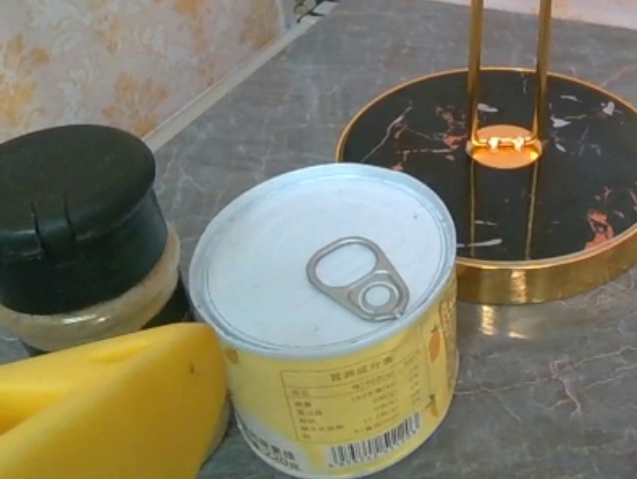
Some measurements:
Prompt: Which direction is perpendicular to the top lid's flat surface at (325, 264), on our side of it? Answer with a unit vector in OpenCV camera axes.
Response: [-0.14, -0.68, -0.72]

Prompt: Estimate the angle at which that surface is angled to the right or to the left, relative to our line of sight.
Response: Left by 10°.

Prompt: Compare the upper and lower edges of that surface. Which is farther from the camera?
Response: Upper.

